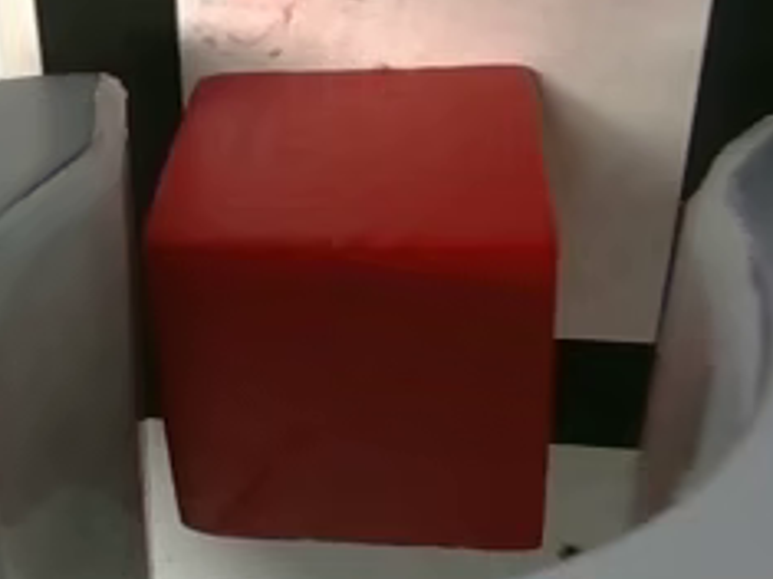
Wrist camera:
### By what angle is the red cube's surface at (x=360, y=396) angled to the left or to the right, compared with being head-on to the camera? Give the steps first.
Normal (right, down, forward): x=-0.03, y=0.47, z=-0.88
Result: left by 3°

